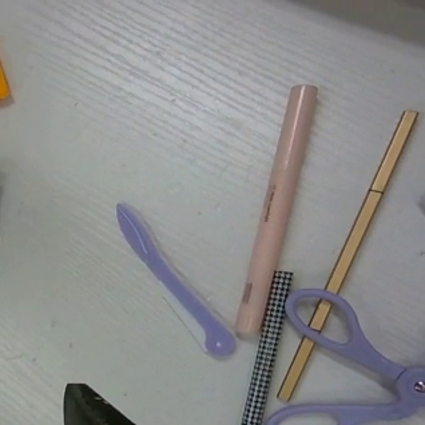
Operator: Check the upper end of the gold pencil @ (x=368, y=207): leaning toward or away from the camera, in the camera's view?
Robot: Away
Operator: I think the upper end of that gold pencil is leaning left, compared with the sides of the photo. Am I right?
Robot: No
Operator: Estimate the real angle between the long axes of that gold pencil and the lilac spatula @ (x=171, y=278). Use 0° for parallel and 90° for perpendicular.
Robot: 58°
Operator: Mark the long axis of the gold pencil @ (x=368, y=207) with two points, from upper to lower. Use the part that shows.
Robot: (x=412, y=111) and (x=330, y=292)
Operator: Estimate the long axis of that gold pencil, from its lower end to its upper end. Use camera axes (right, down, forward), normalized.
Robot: x=0.33, y=-0.93, z=0.16
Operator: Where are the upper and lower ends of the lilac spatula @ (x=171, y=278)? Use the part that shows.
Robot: (x=114, y=207) and (x=232, y=354)
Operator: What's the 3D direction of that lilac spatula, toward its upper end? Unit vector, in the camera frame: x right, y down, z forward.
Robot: x=-0.63, y=-0.75, z=0.19
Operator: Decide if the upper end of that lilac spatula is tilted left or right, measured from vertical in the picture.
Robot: Left
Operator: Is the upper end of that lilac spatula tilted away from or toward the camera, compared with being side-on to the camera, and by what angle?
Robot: 8° away
